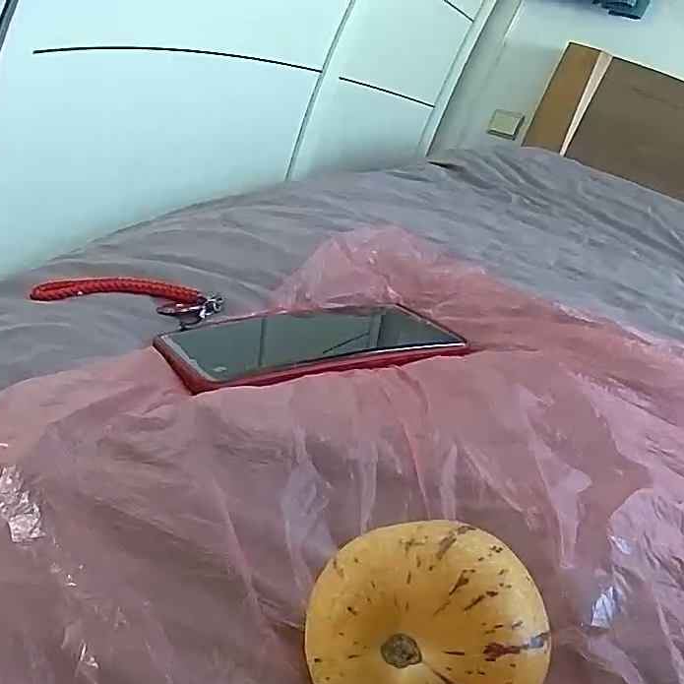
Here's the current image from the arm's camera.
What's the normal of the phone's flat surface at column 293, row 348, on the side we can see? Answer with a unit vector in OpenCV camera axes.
[0.17, -0.92, -0.36]

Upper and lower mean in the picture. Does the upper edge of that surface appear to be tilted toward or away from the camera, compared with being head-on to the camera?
away from the camera

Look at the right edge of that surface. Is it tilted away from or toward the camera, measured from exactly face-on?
away from the camera

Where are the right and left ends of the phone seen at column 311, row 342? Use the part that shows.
column 470, row 334 and column 155, row 367

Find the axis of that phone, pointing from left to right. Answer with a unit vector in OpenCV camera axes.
[0.86, -0.05, 0.51]

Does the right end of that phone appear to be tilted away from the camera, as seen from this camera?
yes

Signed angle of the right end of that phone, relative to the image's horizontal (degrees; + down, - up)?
-6

